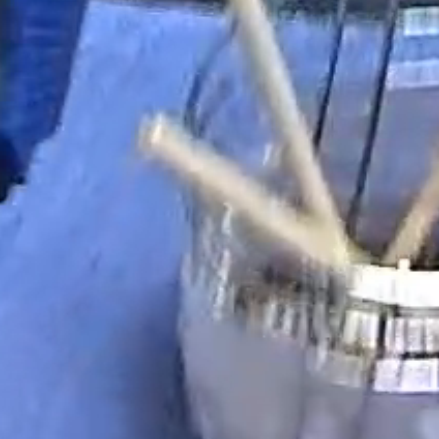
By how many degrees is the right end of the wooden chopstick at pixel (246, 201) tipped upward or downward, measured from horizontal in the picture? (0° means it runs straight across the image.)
35 degrees downward

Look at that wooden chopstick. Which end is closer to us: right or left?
The left end

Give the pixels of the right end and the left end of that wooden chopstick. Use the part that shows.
(355, 273) and (141, 125)

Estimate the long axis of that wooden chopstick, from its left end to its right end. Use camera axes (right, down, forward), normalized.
x=0.61, y=0.45, z=0.65

